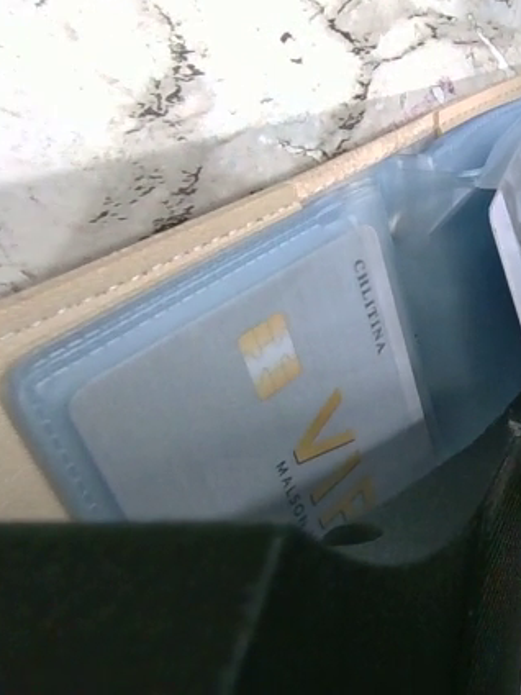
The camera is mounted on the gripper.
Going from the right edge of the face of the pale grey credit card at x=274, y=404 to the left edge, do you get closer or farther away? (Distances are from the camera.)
closer
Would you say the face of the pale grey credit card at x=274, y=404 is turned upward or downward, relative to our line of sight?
downward
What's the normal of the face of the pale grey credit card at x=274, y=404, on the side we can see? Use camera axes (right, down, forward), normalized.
x=0.47, y=0.08, z=-0.88
